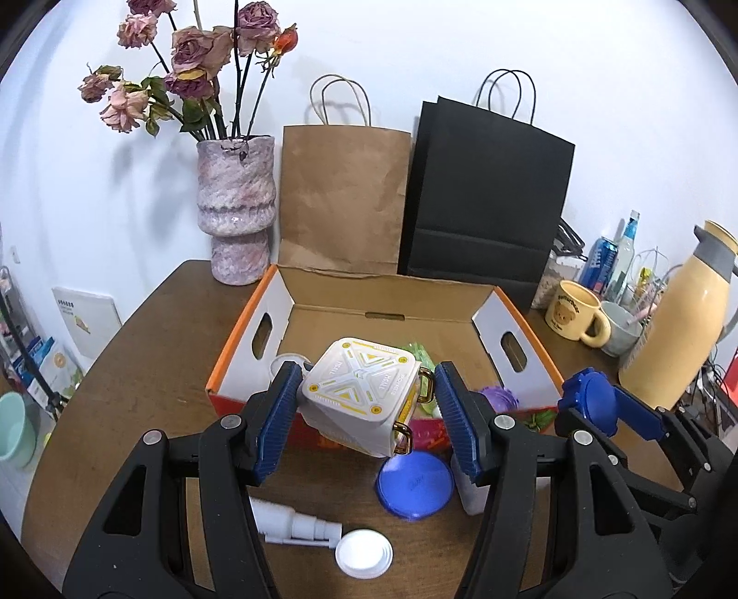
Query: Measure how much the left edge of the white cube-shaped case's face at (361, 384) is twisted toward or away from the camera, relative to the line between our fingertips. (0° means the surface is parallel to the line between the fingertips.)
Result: Away from the camera by 4 deg
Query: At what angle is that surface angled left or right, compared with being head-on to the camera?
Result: Left by 5 deg
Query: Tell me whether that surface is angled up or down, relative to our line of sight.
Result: Up
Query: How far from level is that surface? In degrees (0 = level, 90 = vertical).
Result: 14 deg
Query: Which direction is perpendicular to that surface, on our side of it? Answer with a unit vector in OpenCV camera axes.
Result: [-0.05, -0.74, -0.67]
